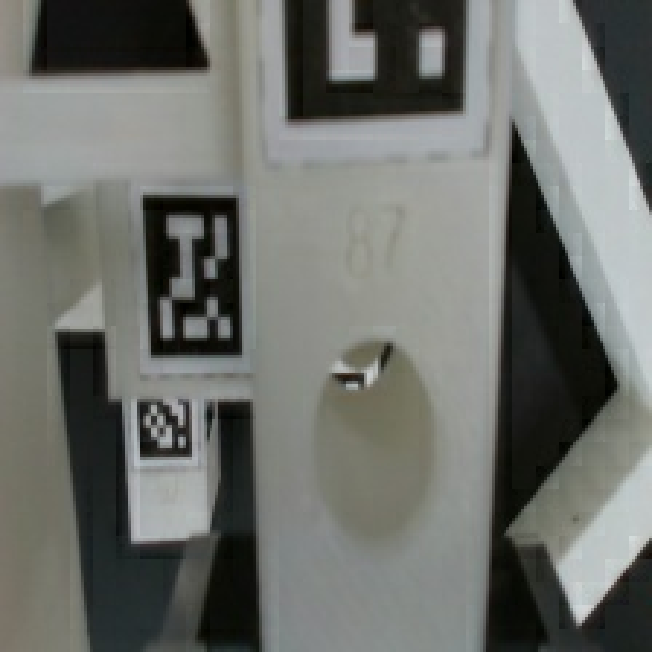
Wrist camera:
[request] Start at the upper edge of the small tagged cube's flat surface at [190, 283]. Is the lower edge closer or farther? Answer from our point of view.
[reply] farther
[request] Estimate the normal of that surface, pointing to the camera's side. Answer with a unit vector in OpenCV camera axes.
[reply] x=-0.01, y=0.23, z=-0.97
